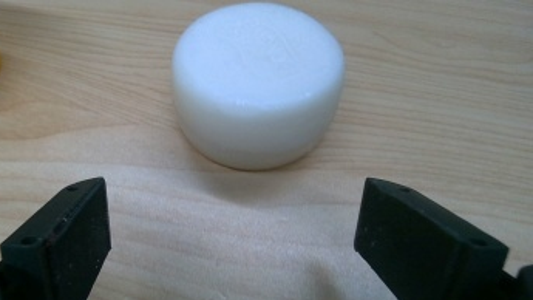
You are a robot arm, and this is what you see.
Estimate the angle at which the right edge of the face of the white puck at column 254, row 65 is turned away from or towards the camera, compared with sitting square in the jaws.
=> towards the camera by 2 degrees
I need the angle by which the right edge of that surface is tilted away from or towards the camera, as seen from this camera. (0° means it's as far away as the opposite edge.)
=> away from the camera by 8 degrees
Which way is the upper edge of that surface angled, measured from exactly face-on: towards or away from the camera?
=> away from the camera
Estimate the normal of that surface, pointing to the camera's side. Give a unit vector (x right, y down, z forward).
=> [0.13, -0.57, -0.81]
